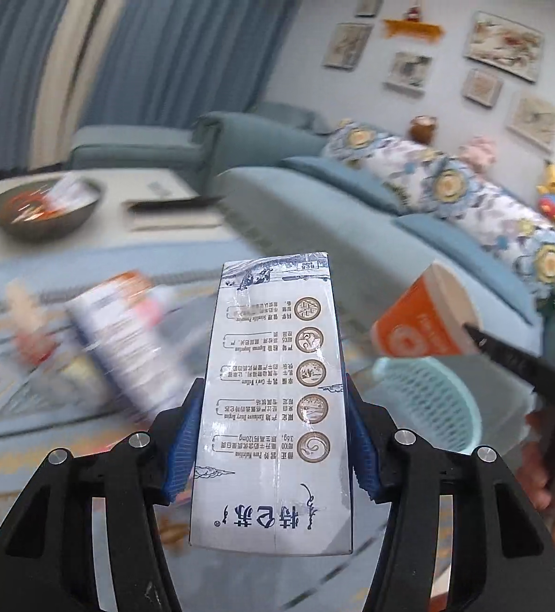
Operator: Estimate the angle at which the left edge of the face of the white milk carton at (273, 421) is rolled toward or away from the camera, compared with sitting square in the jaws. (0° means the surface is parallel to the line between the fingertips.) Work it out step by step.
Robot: Normal (right, down, forward): [-0.12, -0.63, -0.77]
Line between the fingertips: [1.00, 0.01, 0.02]
Result: away by 8°
